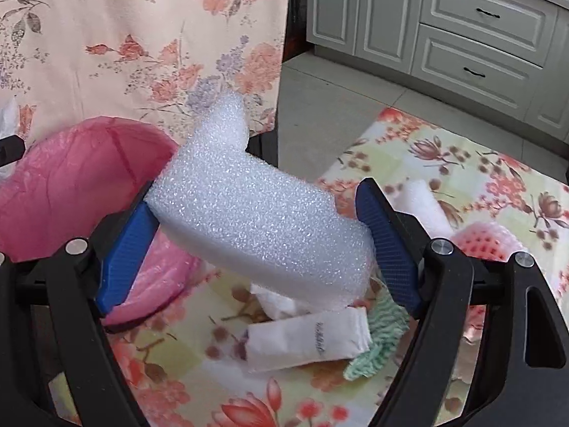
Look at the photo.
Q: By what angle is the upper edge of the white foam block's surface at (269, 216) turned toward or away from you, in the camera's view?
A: away from me by 23 deg
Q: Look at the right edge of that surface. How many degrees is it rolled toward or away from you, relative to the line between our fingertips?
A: away from me by 5 deg
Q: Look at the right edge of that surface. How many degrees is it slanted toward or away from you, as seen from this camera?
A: away from me by 7 deg
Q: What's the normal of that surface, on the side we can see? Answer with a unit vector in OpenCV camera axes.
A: (0.16, -0.40, -0.90)
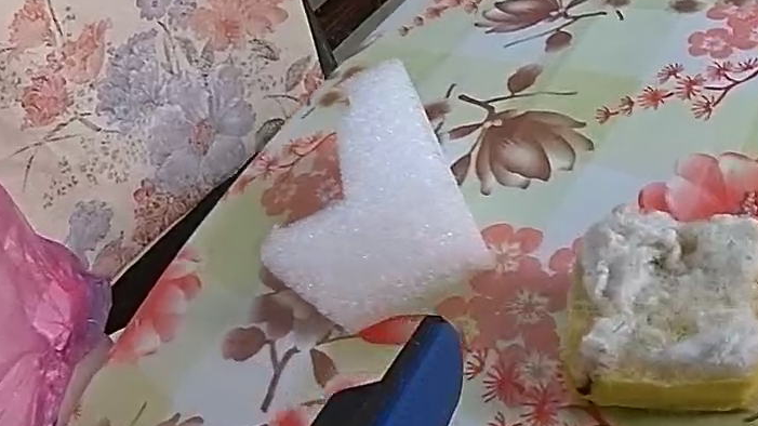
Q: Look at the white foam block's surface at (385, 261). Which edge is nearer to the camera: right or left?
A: the left edge
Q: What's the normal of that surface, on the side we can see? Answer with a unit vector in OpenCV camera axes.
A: (0.16, 0.62, -0.77)
